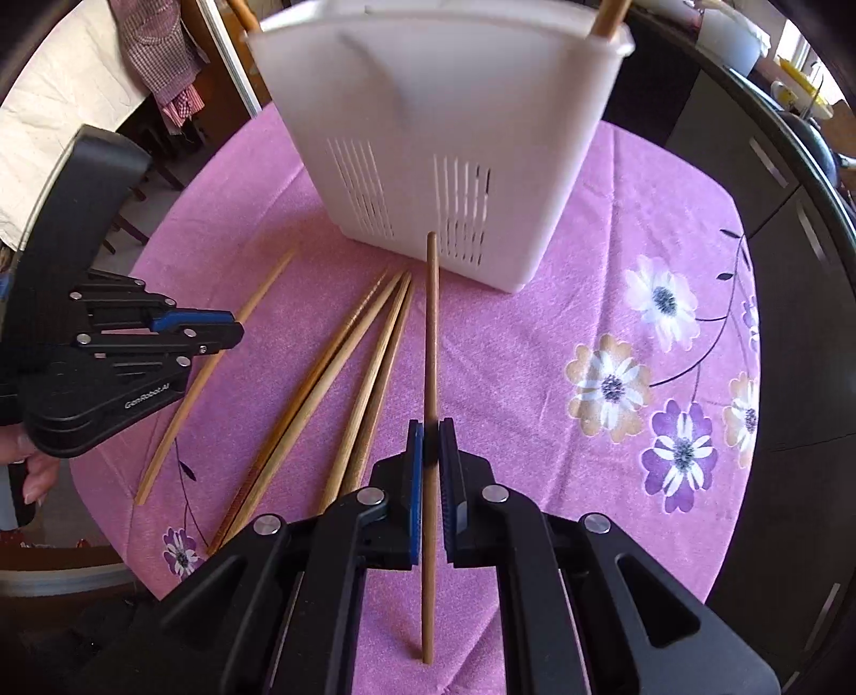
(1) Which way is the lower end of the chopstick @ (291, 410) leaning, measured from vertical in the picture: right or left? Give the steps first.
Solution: Ends: lower (211, 554); upper (387, 271)
Result: left
